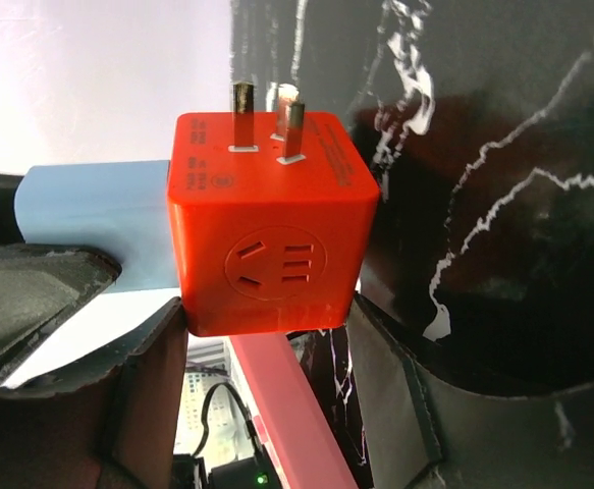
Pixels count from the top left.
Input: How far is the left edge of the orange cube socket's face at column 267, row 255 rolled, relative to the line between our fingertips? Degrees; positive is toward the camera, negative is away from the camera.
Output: 7
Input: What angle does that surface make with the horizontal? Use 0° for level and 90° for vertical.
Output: 81°
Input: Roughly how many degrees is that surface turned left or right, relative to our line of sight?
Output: 9° right
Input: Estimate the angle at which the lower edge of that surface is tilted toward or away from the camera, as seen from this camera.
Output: 40° away
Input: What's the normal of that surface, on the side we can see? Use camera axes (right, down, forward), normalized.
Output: (0.17, 0.62, -0.76)
